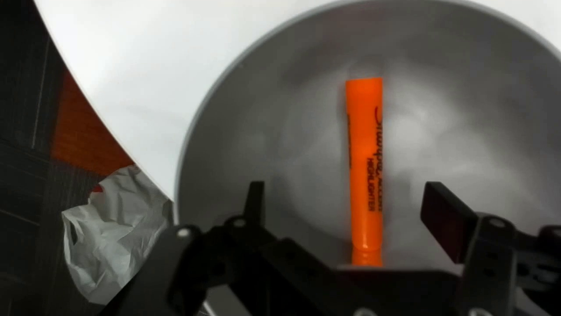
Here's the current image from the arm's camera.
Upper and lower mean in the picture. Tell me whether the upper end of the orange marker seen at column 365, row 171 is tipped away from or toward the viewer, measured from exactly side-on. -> Toward the viewer
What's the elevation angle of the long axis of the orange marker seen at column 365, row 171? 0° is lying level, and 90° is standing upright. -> 3°
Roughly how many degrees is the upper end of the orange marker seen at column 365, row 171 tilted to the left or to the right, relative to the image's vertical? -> To the left by 1°
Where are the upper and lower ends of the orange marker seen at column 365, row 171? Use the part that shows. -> column 364, row 78 and column 367, row 265
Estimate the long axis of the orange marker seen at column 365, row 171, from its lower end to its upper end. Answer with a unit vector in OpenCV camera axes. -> x=-0.08, y=-0.97, z=-0.23
